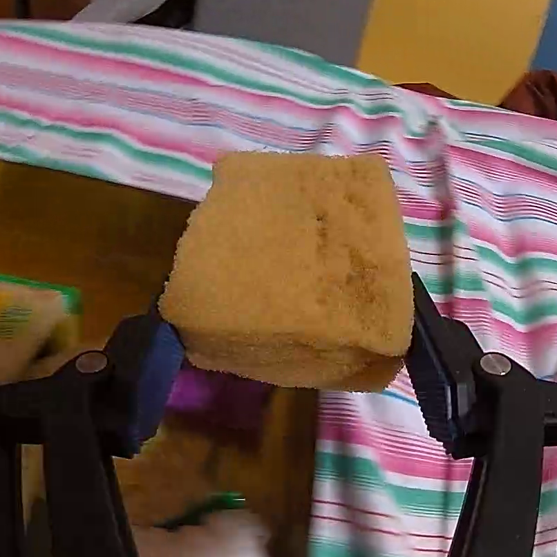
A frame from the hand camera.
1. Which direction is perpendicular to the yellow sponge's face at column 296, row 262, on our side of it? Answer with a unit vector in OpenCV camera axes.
x=-0.01, y=-0.54, z=-0.84
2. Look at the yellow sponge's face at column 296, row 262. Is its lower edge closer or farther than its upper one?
closer
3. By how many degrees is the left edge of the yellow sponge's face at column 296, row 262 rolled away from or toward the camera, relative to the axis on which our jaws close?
0 degrees
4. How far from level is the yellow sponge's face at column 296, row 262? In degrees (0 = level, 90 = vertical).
7 degrees
